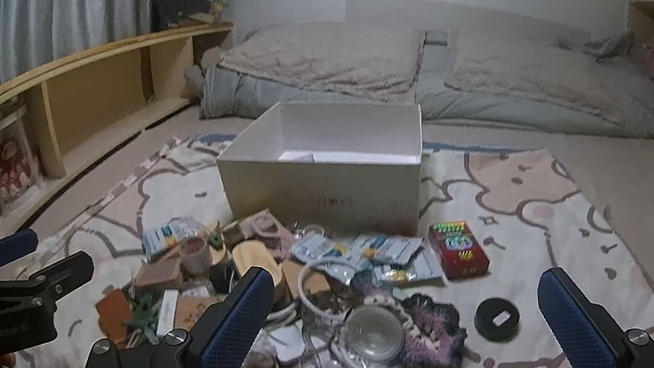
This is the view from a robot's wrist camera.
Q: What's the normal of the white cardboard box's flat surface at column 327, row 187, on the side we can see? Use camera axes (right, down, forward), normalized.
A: [-0.23, 0.52, -0.82]
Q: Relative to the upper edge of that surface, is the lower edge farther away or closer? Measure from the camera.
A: Farther away
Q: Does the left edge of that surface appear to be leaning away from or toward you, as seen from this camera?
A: Away
